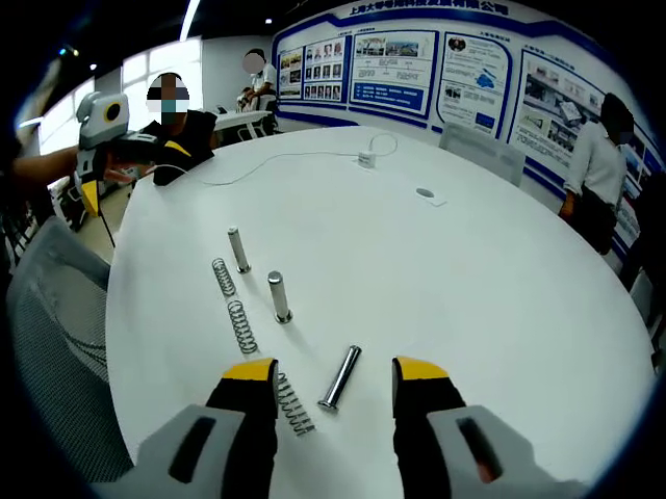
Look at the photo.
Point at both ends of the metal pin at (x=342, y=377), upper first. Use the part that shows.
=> (x=357, y=346) and (x=326, y=408)
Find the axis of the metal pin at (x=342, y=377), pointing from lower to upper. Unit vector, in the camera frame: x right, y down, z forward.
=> x=0.43, y=-0.53, z=0.73
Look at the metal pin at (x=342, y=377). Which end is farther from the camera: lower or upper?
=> The upper end.
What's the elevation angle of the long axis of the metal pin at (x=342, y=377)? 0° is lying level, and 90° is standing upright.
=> 3°.
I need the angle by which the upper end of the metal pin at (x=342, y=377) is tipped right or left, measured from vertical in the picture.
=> 27° right.
